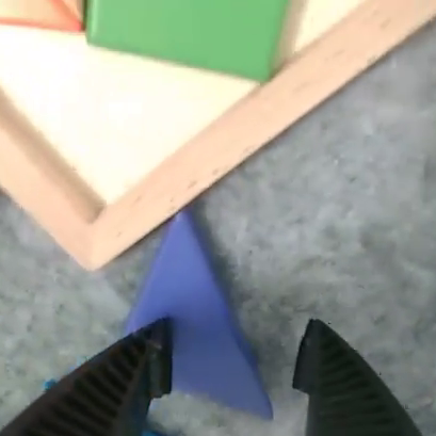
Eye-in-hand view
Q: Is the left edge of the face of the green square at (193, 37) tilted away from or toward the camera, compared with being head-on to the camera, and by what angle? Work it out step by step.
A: Normal (right, down, forward): (0.05, 0.43, -0.90)
Result: 0 degrees
